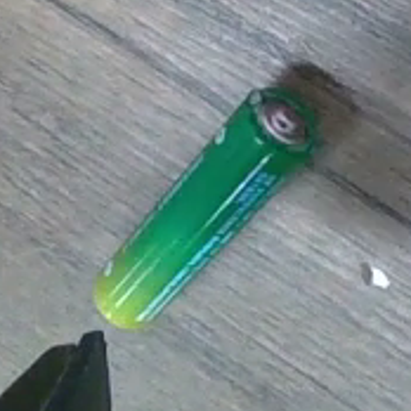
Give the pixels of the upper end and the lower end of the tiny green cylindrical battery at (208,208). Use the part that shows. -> (304,103) and (106,319)
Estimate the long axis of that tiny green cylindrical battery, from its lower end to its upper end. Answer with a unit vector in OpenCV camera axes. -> [0.50, -0.55, -0.67]
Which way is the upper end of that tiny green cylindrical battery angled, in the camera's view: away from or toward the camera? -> Toward.
